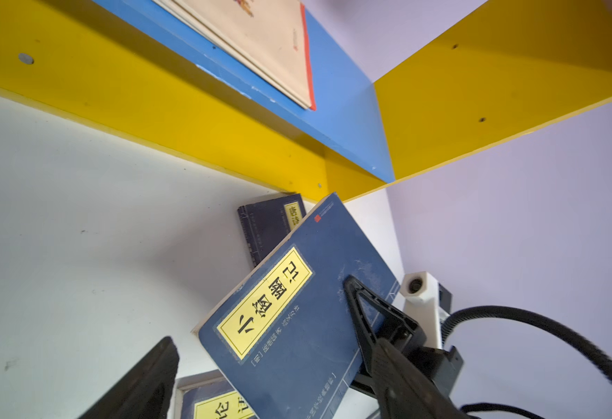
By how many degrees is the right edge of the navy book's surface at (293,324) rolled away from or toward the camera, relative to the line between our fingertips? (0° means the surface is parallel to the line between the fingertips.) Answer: Away by 27 degrees.
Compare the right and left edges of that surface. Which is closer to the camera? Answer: Left.
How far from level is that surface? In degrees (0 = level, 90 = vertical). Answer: 15 degrees.
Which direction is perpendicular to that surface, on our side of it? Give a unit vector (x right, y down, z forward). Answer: (0.56, -0.30, -0.77)
